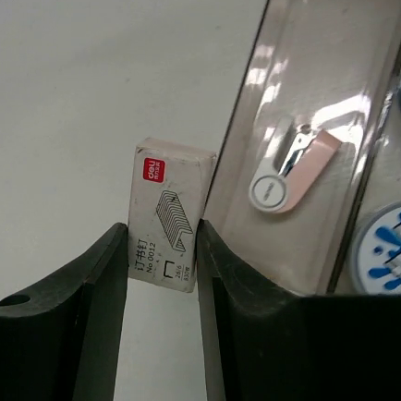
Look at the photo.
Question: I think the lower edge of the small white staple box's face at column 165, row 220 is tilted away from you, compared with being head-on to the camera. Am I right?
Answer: Yes

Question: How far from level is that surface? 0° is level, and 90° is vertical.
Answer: 22 deg

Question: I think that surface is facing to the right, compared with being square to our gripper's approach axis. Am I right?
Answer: No

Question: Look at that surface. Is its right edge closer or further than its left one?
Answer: Closer

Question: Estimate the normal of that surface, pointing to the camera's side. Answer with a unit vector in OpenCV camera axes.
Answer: [-0.22, 0.28, -0.94]

